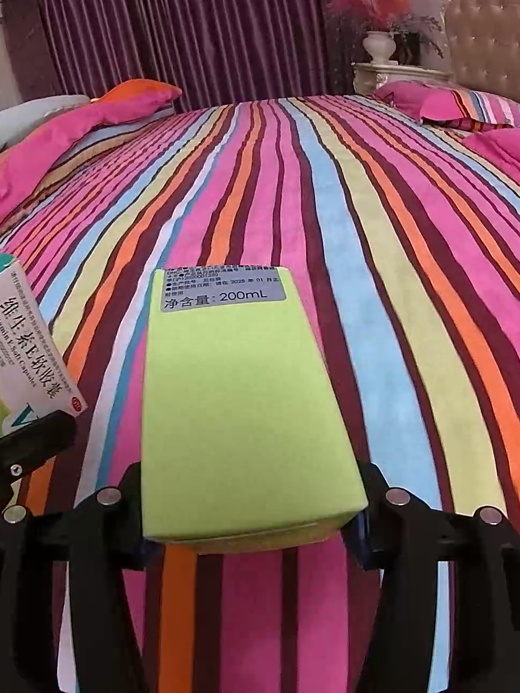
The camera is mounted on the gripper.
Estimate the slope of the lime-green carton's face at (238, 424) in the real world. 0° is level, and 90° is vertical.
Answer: 7 degrees
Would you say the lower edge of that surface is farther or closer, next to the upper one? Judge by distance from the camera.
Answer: closer
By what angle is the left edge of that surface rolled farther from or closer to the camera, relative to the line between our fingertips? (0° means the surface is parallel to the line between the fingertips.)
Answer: farther by 1 degree
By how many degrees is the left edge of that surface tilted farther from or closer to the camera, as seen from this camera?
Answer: farther by 4 degrees
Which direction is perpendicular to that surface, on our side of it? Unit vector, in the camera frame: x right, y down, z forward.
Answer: (0.00, -0.62, -0.79)
